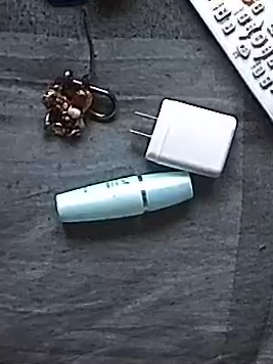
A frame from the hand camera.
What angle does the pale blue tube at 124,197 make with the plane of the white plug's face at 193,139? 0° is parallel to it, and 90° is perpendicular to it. 2°
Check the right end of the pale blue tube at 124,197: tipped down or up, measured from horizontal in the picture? up
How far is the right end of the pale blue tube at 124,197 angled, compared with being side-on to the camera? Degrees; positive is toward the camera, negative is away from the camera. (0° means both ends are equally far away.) 0
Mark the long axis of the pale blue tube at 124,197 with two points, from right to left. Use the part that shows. 192,184 and 56,208
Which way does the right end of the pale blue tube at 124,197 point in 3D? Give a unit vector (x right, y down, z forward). x=0.98, y=-0.19, z=0.02
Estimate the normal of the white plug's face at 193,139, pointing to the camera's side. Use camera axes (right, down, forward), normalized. x=0.00, y=0.03, z=-1.00
